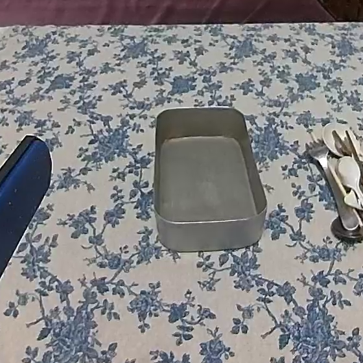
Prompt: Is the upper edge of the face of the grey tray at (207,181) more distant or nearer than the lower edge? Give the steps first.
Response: Normal (right, down, forward): (-0.02, -0.69, -0.73)
Result: more distant

